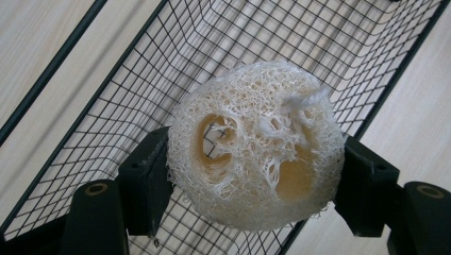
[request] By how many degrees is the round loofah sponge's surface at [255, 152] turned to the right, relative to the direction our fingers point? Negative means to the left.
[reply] -5
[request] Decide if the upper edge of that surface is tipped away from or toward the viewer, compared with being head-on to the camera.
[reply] Toward the viewer
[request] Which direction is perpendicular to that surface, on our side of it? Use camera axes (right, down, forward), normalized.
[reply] [-0.09, 0.17, -0.98]
